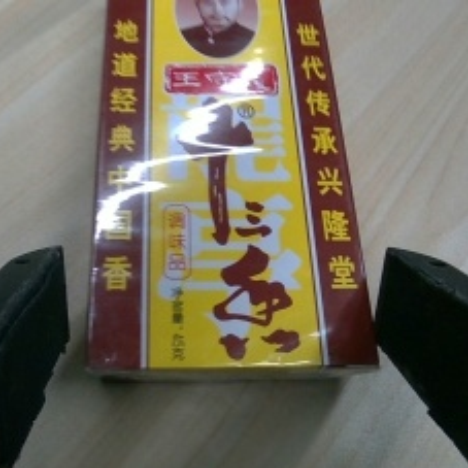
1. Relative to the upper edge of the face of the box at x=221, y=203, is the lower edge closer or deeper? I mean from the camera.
closer
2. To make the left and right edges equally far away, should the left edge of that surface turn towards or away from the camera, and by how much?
turn it away from the camera by 7°
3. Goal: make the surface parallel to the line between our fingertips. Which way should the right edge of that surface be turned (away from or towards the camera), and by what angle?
turn it towards the camera by 2°
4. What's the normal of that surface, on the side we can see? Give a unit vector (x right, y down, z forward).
[0.14, -0.35, -0.93]
